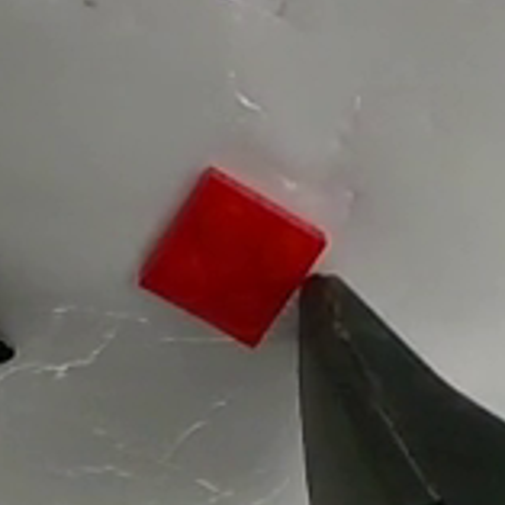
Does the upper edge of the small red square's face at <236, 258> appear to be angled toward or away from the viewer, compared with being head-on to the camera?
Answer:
toward the viewer
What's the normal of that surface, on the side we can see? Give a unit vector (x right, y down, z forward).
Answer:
[0.01, 0.35, -0.94]
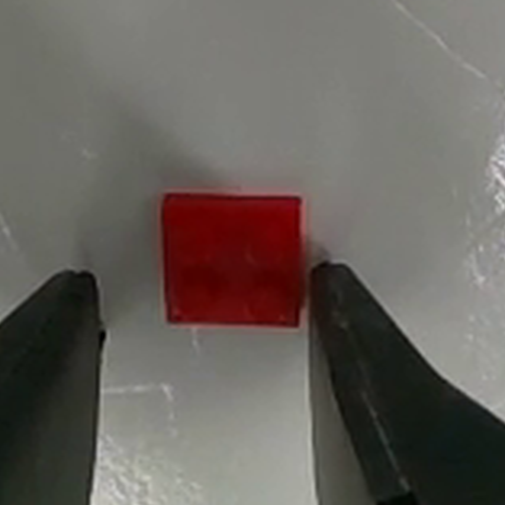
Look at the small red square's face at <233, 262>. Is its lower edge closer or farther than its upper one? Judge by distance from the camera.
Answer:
farther
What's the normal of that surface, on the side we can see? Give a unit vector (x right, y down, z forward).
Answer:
[-0.06, 0.51, -0.86]
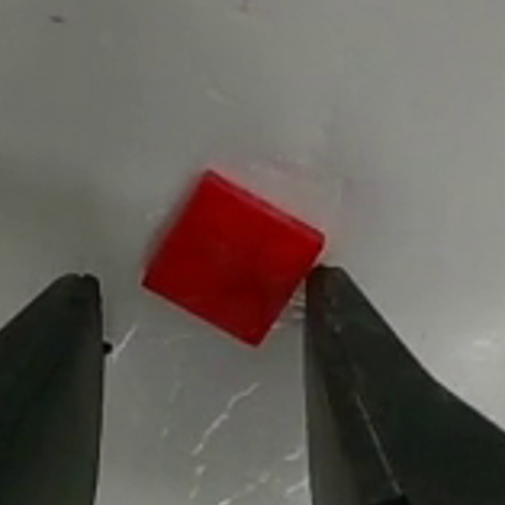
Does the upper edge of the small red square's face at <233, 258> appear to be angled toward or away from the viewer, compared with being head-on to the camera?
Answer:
toward the viewer
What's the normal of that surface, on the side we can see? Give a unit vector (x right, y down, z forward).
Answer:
[-0.15, 0.40, -0.90]
